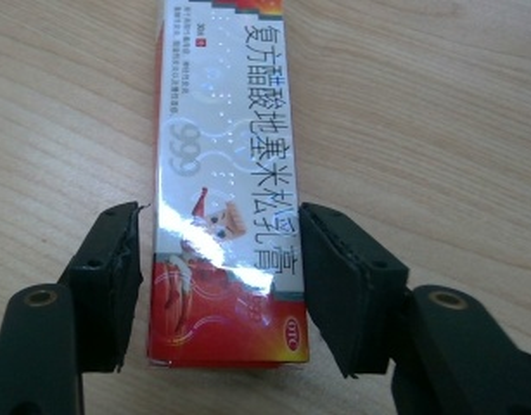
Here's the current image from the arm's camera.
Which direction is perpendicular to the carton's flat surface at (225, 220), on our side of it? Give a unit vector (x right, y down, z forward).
(0.25, -0.25, -0.94)
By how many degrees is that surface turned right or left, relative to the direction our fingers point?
Right by 3 degrees
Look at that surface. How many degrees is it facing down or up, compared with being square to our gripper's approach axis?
Up by 32 degrees
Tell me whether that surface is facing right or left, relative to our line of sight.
Right
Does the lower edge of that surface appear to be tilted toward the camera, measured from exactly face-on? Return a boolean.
True
